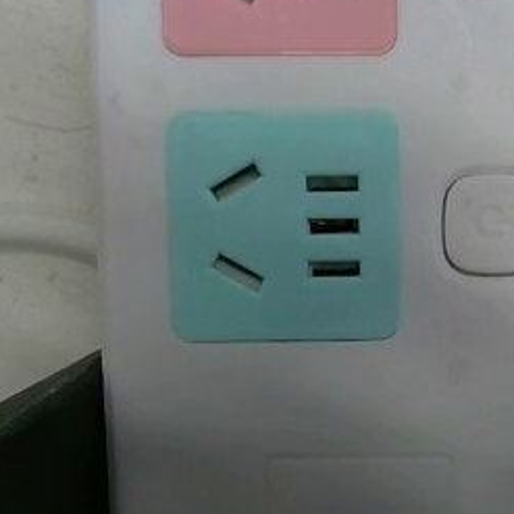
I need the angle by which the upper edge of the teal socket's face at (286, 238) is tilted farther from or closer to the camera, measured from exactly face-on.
Closer to the camera by 4 degrees.
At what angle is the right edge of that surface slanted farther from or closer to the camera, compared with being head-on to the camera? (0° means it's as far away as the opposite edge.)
Closer to the camera by 7 degrees.
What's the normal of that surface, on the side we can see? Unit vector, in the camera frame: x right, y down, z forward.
(-0.15, 0.09, -0.98)
